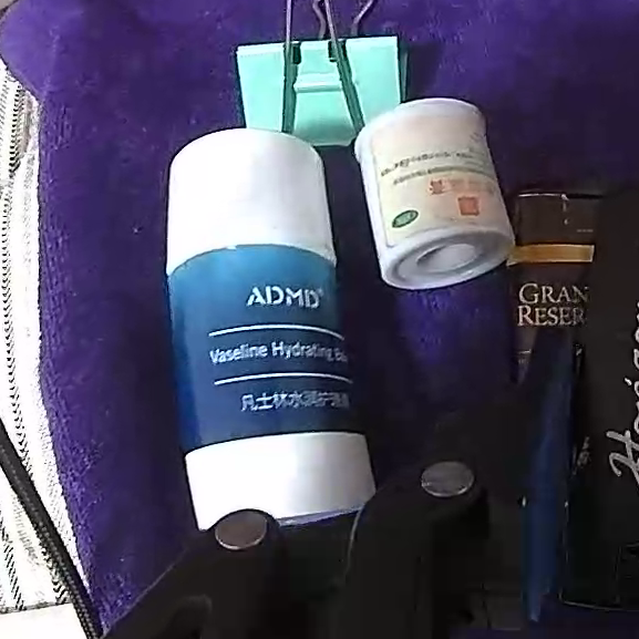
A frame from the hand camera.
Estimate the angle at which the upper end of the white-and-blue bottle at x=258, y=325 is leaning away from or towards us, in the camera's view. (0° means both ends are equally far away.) 19 degrees away
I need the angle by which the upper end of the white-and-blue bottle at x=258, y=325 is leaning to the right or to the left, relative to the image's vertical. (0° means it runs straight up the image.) 5 degrees left
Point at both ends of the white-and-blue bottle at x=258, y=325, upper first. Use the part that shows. x=251, y=128 and x=286, y=520
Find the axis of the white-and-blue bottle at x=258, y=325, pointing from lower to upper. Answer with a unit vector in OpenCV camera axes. (-0.10, -0.95, 0.30)
